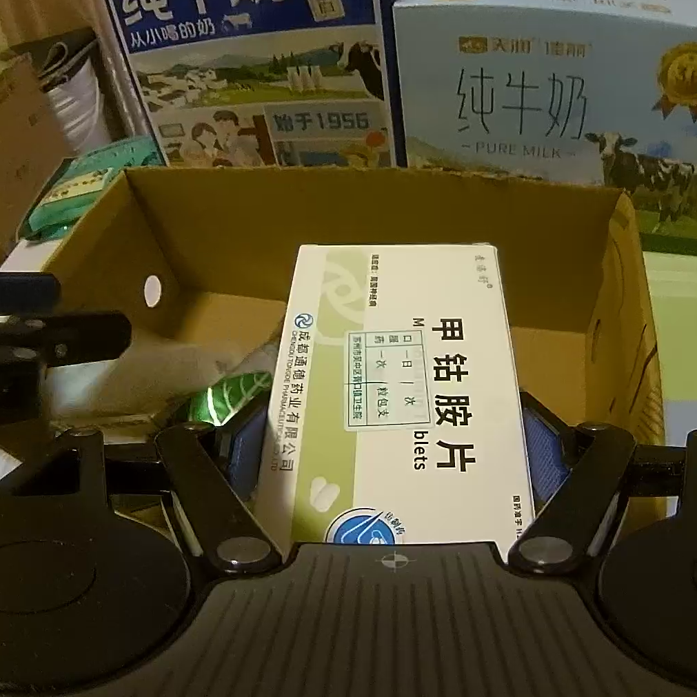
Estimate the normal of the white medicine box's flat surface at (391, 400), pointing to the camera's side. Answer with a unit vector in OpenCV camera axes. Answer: [-0.09, -0.58, -0.81]
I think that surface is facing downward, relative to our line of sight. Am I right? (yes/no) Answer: no
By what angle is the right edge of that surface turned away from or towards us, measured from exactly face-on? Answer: towards by 1°
